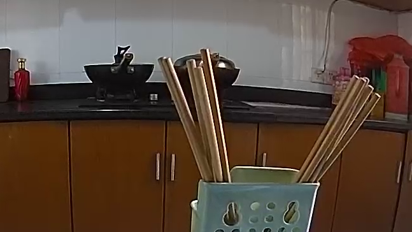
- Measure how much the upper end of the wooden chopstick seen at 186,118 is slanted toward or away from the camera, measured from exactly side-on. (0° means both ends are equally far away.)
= toward the camera by 15 deg
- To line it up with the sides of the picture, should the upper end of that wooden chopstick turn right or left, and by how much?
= turn it right by 21 deg
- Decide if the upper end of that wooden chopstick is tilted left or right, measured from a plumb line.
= left
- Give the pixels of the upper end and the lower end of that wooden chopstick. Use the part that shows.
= 162,56 and 209,181
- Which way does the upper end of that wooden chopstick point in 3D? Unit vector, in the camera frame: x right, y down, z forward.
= x=-0.32, y=-0.91, z=-0.25
